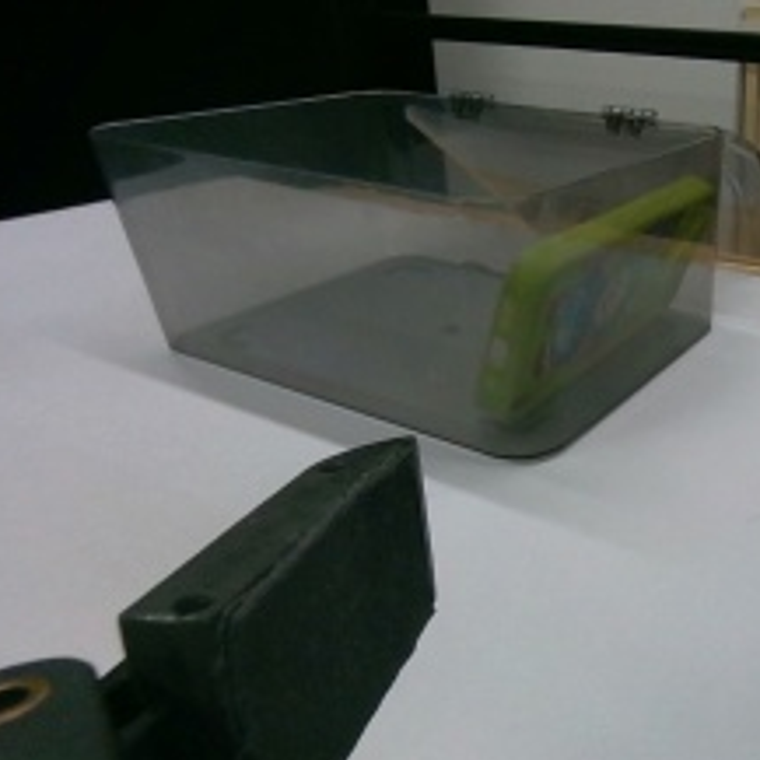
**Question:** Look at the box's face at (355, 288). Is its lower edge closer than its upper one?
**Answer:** No

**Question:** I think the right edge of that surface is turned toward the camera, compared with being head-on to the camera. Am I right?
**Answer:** Yes

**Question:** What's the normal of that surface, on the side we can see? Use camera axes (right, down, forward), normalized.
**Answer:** [-0.71, 0.40, -0.57]

